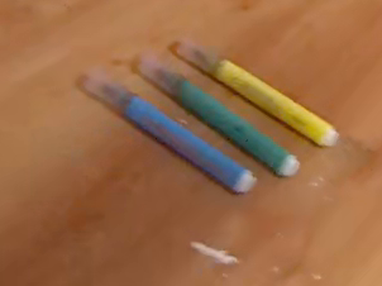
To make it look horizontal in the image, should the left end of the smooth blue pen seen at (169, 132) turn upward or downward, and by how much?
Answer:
turn it down by 34 deg
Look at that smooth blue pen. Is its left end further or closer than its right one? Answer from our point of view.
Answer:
further
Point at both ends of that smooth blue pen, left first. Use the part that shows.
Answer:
(85, 75) and (251, 188)
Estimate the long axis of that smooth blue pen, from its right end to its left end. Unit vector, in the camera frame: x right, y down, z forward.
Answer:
x=-0.78, y=-0.50, z=0.38
